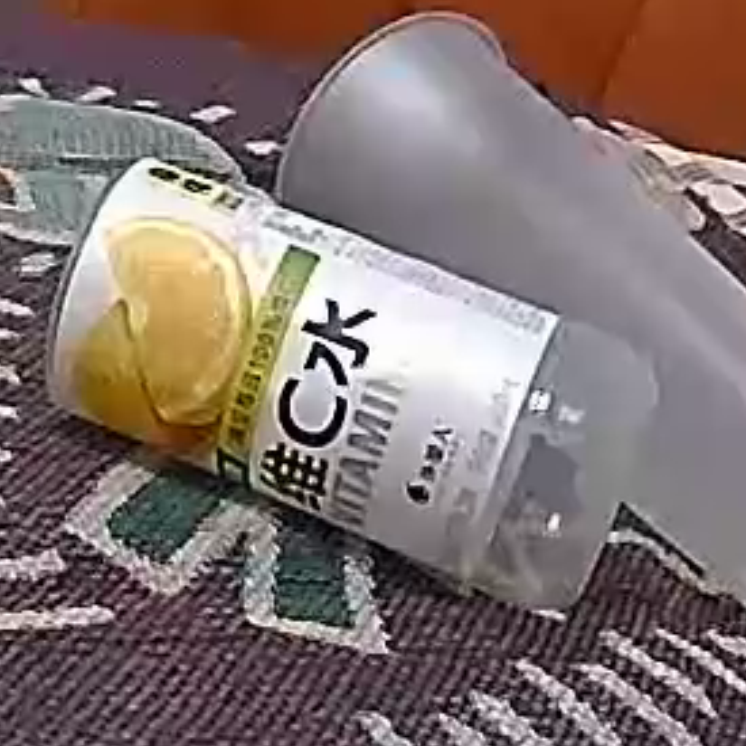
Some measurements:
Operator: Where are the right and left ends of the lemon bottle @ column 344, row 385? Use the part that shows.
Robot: column 620, row 506 and column 63, row 271
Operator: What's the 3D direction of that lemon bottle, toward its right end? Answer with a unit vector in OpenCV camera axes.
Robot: x=0.92, y=0.37, z=-0.11
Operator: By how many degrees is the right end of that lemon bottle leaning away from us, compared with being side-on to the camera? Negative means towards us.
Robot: -7
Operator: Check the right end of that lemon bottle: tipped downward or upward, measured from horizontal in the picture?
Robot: Downward
